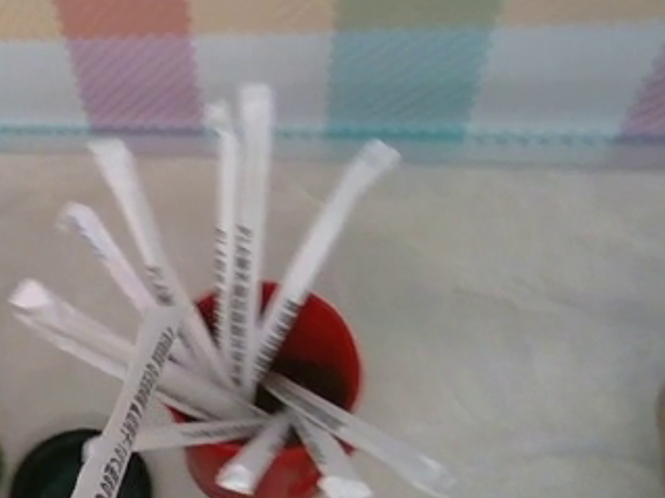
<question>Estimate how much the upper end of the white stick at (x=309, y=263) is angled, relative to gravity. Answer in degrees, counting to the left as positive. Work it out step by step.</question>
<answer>Ends: upper (x=375, y=139); lower (x=248, y=376)
Axis, lower to upper (right, down, forward): [0.41, -0.81, -0.43]
Up: [0.04, -0.53, -0.84]
Result: -25</answer>
